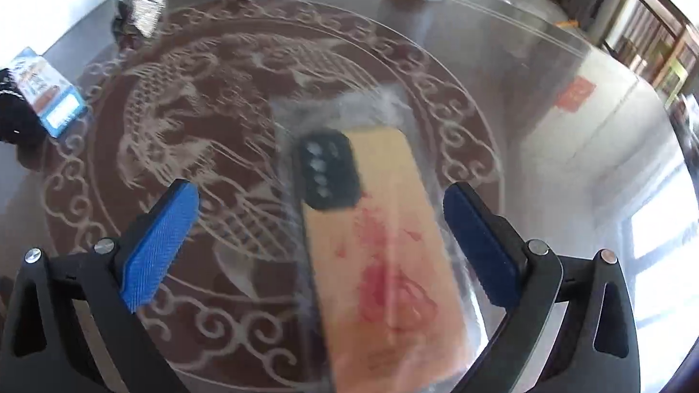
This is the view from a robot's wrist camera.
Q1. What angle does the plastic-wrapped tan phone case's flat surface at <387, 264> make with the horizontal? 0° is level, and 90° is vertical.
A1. 2°

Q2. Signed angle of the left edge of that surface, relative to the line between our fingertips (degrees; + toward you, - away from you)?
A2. 2

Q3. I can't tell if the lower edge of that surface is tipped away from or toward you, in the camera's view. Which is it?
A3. toward

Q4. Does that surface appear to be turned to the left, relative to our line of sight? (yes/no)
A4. no

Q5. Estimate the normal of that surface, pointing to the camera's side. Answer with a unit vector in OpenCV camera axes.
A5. x=0.13, y=-0.41, z=-0.90

